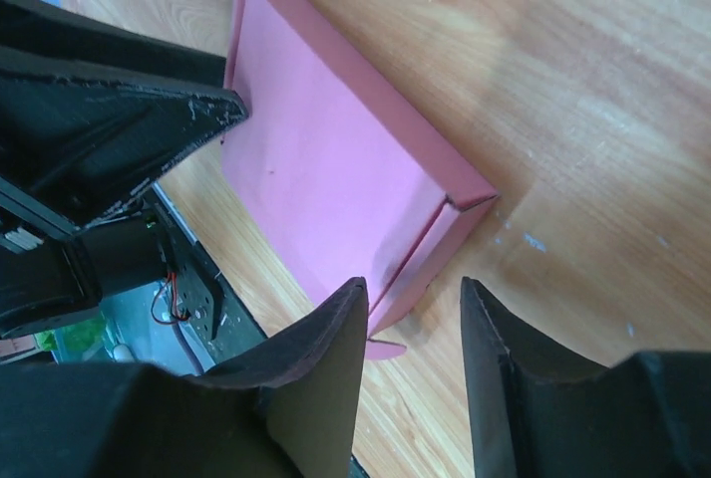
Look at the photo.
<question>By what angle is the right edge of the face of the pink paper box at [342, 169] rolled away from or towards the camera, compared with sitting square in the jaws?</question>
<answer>Towards the camera by 41°.</answer>
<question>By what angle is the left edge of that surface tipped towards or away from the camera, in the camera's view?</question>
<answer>Away from the camera by 52°.</answer>
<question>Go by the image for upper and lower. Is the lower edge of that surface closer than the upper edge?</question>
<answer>No.</answer>
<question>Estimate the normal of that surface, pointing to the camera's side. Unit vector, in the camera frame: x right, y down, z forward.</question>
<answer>x=-0.76, y=0.29, z=-0.59</answer>
